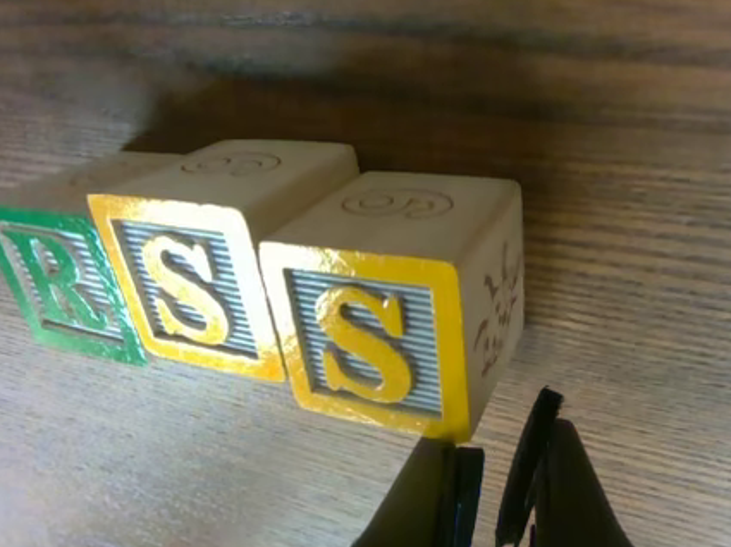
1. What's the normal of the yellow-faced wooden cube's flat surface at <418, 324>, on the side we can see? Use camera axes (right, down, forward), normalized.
(-0.43, 0.47, -0.77)
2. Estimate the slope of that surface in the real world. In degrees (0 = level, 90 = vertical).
3°
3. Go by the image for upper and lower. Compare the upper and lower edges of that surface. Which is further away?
the lower edge
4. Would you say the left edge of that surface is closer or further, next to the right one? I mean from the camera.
further
